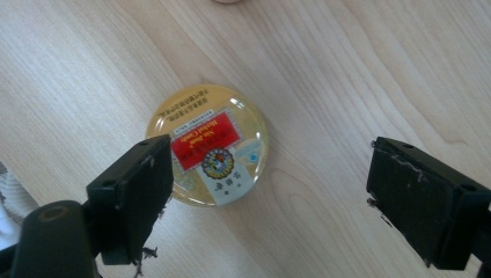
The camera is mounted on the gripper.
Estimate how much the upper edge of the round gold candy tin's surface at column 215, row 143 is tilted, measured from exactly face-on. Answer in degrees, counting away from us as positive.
-1
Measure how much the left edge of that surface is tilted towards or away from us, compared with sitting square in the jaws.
6° towards.
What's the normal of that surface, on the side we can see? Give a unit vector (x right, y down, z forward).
(0.11, 0.00, -0.99)
